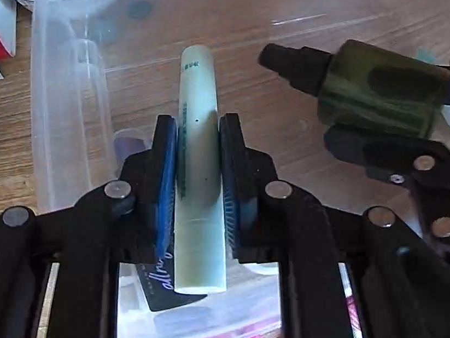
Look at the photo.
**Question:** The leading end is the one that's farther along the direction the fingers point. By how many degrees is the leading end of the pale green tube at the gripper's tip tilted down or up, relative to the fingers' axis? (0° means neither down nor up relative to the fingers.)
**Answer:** 37° up

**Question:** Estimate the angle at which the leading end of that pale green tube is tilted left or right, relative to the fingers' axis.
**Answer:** 1° left

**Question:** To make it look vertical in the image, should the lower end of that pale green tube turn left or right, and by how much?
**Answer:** turn it 1° left

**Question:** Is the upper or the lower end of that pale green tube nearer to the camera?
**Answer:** lower

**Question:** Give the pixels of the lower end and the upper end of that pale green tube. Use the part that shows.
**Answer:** <201, 294> and <197, 45>

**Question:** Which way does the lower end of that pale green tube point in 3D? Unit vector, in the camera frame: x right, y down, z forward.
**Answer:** [0.05, 0.96, -0.28]

